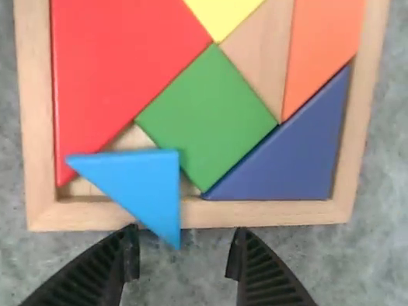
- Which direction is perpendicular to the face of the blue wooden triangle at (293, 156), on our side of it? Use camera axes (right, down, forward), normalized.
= (0.29, 0.14, -0.95)
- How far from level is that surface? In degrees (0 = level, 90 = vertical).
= 1°
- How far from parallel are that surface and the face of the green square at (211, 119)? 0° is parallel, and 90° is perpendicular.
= 2°
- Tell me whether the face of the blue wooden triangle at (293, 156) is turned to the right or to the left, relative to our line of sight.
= to the right
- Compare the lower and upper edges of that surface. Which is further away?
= the lower edge
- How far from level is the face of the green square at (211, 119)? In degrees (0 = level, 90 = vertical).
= 2°
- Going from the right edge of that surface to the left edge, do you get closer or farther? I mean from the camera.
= closer
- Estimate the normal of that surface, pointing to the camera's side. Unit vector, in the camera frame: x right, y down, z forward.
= (0.28, 0.17, -0.95)
